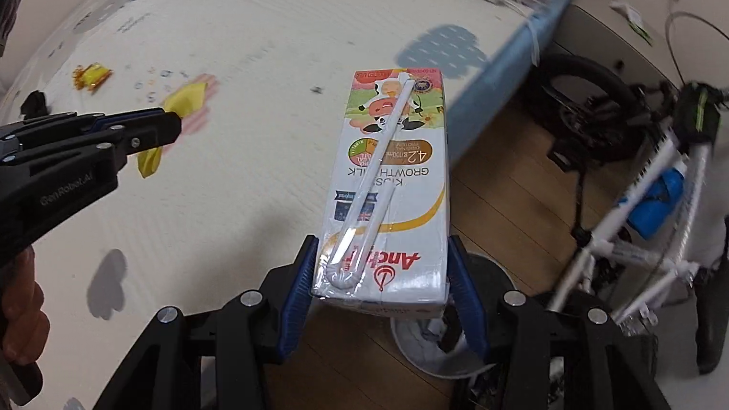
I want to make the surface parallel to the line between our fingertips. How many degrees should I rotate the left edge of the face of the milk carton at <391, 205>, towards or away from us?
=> turn it 8° towards us
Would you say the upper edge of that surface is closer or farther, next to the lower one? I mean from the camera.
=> farther
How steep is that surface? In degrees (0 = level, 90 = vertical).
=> 11°
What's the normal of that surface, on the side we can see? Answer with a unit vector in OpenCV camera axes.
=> x=-0.18, y=-0.42, z=-0.89
